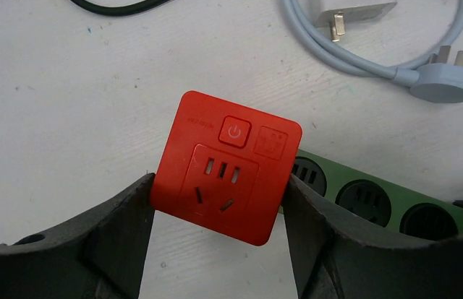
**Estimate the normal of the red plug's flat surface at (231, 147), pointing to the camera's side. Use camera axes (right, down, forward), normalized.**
x=-0.07, y=-0.01, z=-1.00

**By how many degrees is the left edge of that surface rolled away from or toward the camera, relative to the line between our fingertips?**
away by 4°

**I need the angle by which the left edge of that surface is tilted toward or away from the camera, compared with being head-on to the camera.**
away by 4°

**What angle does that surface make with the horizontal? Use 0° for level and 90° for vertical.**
1°

